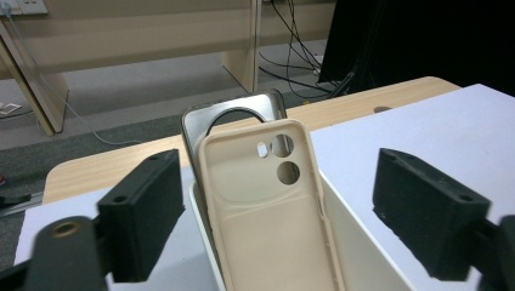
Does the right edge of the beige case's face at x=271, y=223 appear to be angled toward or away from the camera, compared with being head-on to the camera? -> away from the camera
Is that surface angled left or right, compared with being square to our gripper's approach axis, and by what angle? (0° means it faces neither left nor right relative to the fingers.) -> 15 degrees right
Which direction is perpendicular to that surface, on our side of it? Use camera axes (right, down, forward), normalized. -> (0.24, -0.14, -0.96)
